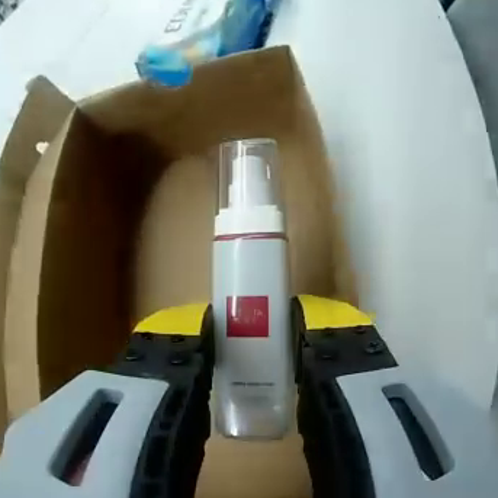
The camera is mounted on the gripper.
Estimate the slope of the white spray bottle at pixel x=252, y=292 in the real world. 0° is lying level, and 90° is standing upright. 2°
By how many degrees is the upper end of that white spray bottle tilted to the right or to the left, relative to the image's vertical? 1° to the left
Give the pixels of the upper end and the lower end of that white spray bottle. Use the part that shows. x=248, y=138 and x=254, y=441
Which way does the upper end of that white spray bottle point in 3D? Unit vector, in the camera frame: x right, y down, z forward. (-0.02, -0.97, 0.24)
